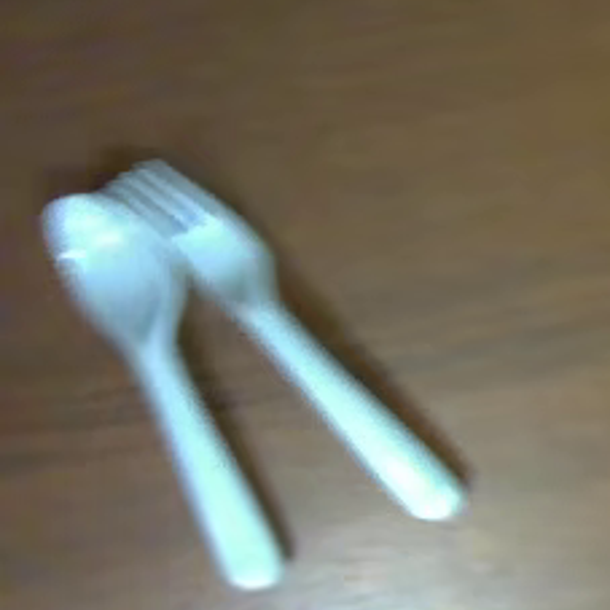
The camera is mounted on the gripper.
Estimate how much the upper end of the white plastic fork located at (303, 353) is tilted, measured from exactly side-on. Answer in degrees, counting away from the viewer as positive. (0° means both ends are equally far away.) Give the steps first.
Ends: upper (141, 165); lower (445, 519)
Axis, lower to upper (right, down, forward): x=-0.58, y=-0.81, z=0.01
Result: -2
